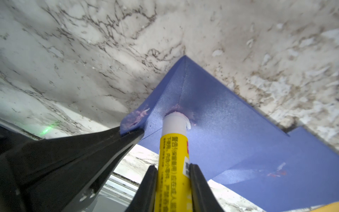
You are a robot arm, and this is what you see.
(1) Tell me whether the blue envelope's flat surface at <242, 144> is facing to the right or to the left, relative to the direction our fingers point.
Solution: left
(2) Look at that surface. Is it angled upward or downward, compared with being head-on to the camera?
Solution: down
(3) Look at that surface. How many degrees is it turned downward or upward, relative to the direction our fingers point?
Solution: 5° down
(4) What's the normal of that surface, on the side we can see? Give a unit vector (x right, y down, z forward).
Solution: x=-0.18, y=0.51, z=-0.84
